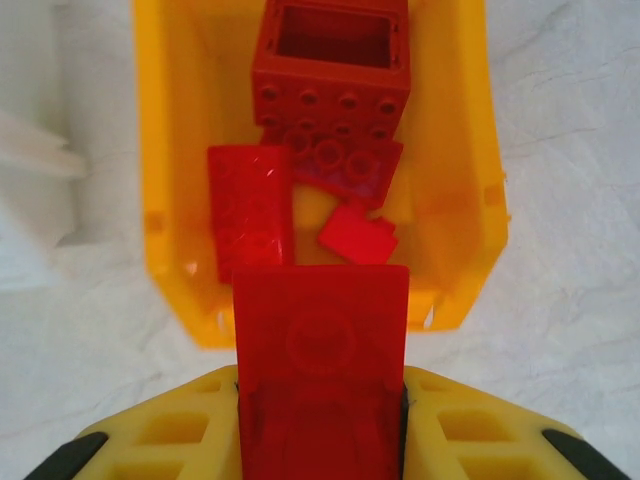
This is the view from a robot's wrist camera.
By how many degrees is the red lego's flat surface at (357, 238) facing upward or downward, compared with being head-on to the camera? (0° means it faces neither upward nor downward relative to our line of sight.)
up by 1 deg
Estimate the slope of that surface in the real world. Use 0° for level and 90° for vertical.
1 deg
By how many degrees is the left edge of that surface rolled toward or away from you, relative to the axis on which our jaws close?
toward by 3 deg
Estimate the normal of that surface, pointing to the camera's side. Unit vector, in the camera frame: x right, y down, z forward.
(0.05, -0.02, -1.00)
